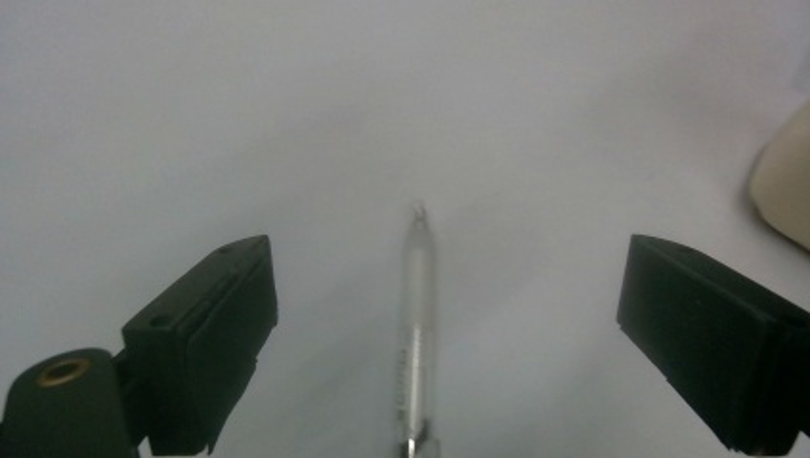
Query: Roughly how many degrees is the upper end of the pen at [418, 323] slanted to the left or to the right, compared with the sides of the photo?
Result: right by 1°
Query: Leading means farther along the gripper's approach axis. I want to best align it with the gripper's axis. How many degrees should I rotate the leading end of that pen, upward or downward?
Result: turn it down by 45°
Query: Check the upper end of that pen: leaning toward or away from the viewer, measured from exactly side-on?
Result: away
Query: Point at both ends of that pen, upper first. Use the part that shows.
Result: [420, 205] and [415, 457]
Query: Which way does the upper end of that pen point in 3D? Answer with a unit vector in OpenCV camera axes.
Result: (0.03, -0.88, 0.47)
